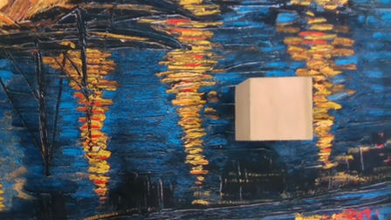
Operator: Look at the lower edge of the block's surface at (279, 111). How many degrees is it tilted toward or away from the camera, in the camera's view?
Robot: toward by 4°
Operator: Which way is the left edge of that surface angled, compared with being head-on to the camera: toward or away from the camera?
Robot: toward
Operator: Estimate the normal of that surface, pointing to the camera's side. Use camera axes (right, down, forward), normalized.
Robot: [0.15, -0.07, -0.99]
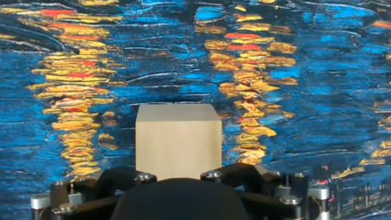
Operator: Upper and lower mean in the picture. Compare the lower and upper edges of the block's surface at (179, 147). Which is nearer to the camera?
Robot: upper
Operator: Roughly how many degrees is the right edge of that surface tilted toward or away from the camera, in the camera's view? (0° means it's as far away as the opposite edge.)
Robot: away by 2°
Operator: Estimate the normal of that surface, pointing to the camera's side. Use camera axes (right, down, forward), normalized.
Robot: [0.08, 0.20, -0.98]
